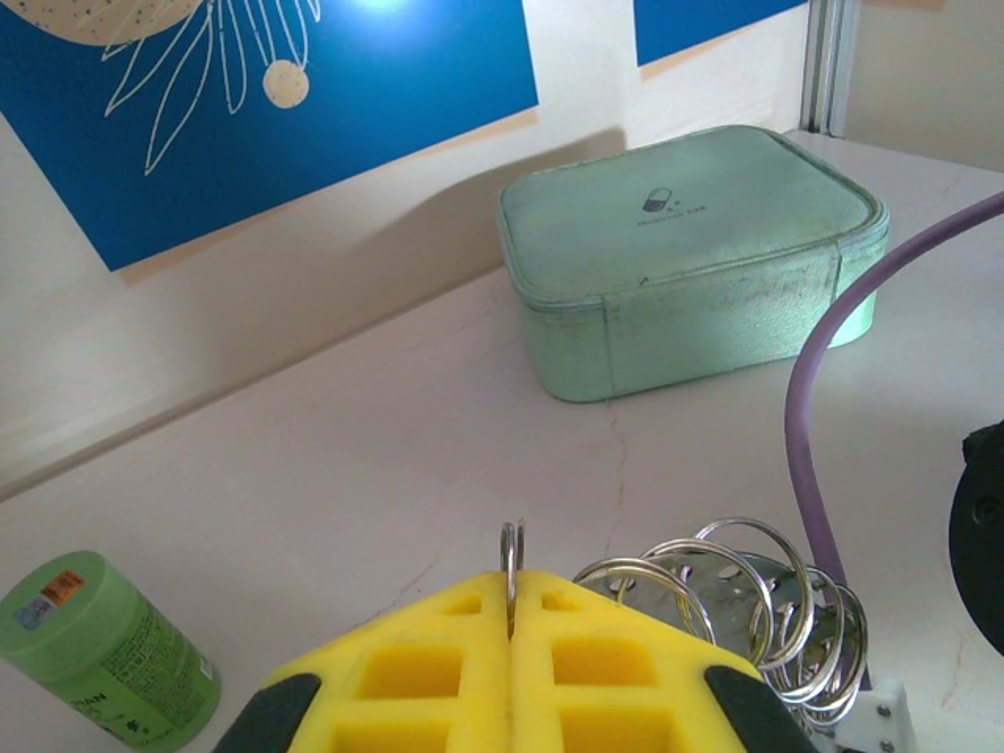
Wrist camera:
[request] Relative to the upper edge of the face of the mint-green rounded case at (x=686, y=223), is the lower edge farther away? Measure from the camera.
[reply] Nope.
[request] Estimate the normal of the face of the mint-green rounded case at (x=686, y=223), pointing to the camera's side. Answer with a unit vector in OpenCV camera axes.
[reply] (-0.20, -0.75, -0.63)
